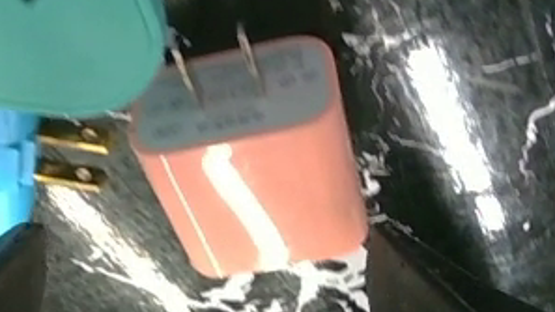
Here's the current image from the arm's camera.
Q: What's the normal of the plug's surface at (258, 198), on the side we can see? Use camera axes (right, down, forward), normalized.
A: [0.05, 0.69, -0.72]
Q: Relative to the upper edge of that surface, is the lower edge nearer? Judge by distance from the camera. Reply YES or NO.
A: NO
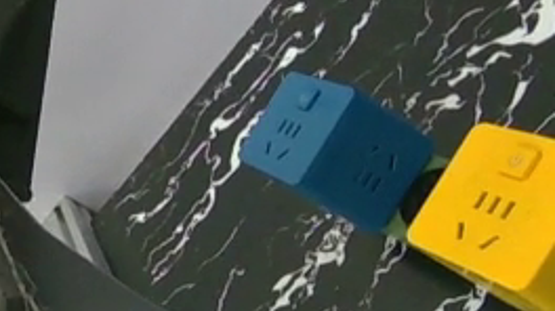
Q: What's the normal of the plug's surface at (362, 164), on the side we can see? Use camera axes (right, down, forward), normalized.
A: [0.56, 0.25, -0.79]
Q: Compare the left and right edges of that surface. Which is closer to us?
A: left
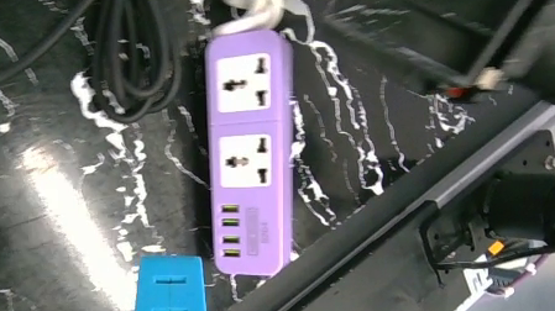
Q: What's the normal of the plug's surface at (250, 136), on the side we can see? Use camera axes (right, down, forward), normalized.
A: [0.00, -0.02, -1.00]
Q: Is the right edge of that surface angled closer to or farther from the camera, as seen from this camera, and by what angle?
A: 3° closer
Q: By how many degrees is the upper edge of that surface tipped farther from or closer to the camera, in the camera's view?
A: 3° farther
